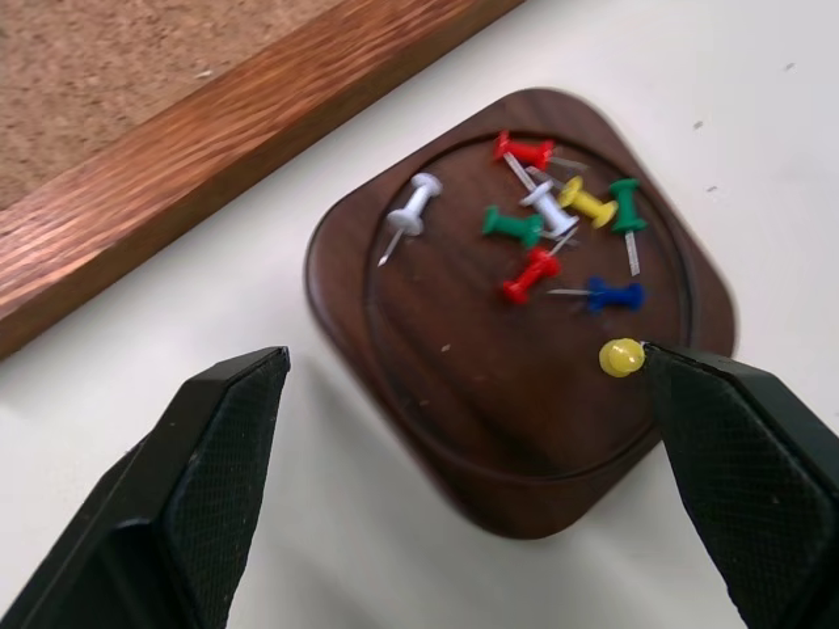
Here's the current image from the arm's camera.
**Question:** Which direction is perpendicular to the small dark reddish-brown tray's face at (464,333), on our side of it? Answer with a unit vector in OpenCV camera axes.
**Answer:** [0.21, -0.16, -0.96]

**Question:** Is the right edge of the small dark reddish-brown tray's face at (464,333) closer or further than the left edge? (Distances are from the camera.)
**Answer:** further

